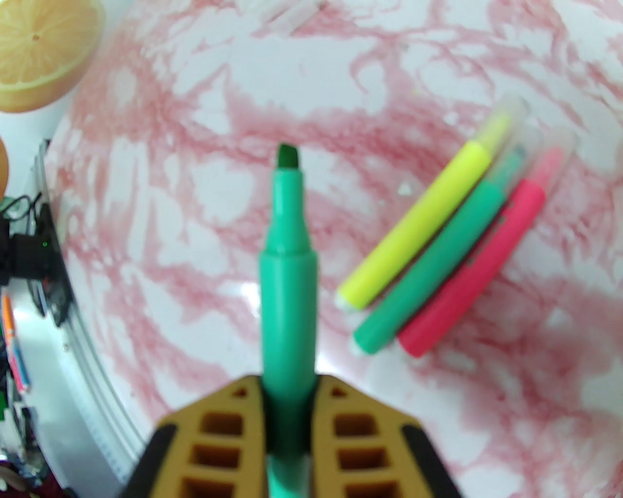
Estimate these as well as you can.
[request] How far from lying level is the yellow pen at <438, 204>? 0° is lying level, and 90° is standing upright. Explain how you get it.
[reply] Ends: upper <520, 96>; lower <341, 308>
Axis, lower to upper (right, down, forward): (0.66, -0.73, -0.19)
Up: (-0.43, -0.09, -0.90)
Result: 3°
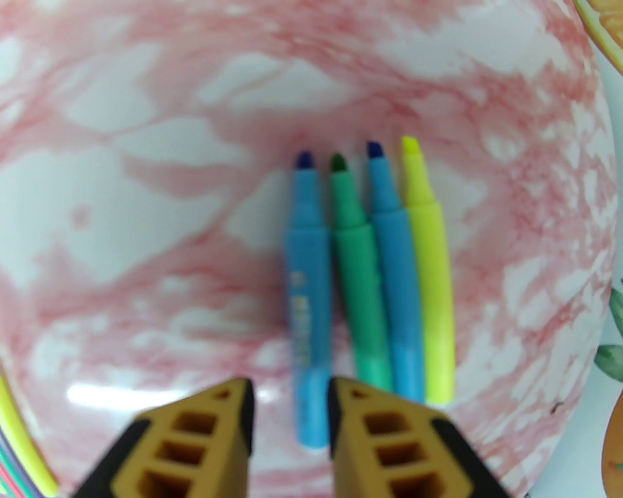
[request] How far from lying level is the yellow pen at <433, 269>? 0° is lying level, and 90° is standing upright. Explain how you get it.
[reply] Ends: lower <440, 403>; upper <407, 136>
Axis, upper to lower (right, down, forward): (0.21, 0.97, 0.13)
Up: (0.23, 0.14, -0.96)
Result: 3°
